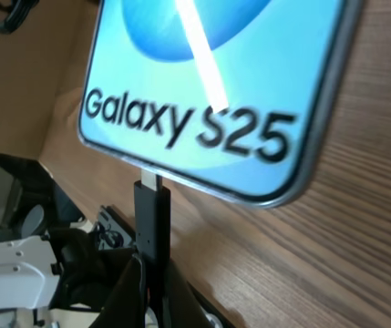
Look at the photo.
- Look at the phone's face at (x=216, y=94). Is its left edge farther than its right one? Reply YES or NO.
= YES
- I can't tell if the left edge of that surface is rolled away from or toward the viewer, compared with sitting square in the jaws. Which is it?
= Away.
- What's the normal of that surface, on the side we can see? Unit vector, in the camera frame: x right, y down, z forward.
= x=-0.56, y=-0.07, z=-0.83
